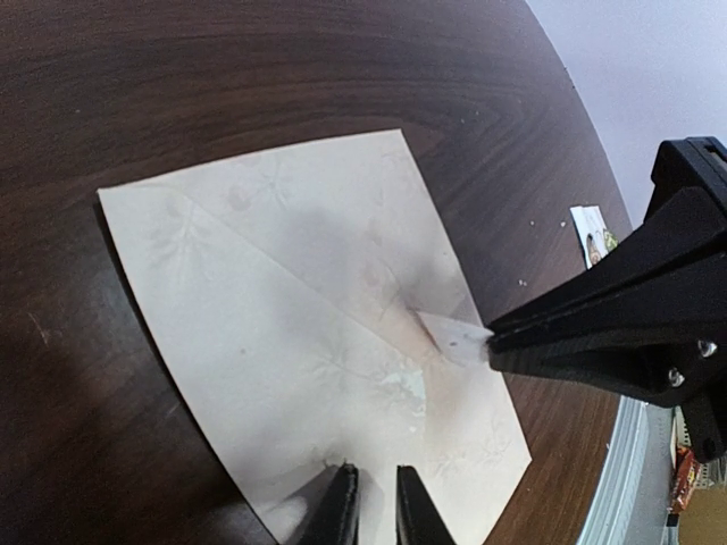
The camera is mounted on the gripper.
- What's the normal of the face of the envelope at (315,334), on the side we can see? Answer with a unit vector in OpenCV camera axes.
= [0.64, -0.22, -0.74]
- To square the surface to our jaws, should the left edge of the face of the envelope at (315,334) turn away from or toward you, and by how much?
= Turn it away from me by 42°.
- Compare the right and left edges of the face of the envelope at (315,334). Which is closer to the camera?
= Left.
